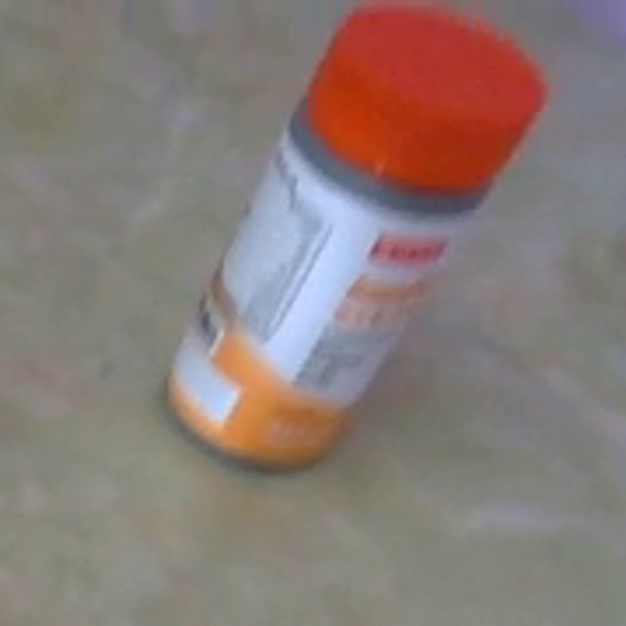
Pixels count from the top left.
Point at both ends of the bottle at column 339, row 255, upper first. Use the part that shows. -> column 468, row 19 and column 229, row 456
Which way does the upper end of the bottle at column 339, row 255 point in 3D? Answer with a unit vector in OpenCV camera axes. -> [0.39, -0.79, -0.46]
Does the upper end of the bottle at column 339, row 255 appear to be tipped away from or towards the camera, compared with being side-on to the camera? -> towards
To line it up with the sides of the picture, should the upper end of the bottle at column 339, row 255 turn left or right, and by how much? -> turn it 29° left
